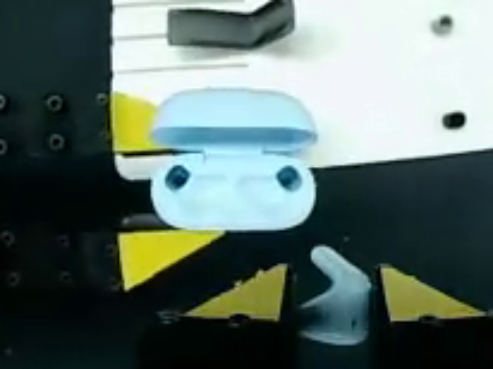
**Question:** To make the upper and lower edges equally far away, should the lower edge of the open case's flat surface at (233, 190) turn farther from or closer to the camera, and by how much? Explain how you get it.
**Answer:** Normal (right, down, forward): [0.01, 0.05, -1.00]
Result: turn it 4° closer to the camera

